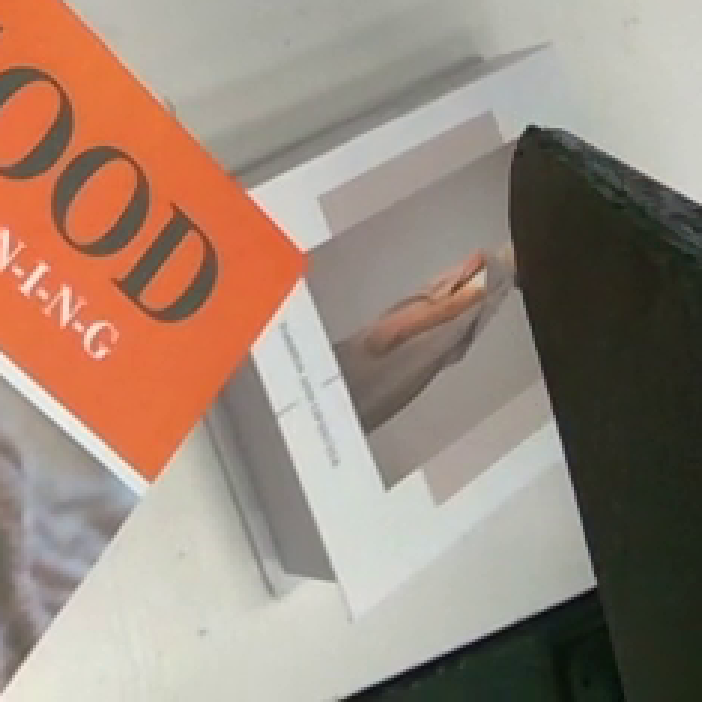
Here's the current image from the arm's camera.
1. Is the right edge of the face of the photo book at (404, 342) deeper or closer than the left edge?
Deeper.
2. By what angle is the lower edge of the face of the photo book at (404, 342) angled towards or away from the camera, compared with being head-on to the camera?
Towards by 4°.
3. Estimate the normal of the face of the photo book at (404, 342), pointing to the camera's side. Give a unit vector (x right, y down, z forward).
x=0.66, y=-0.04, z=-0.75
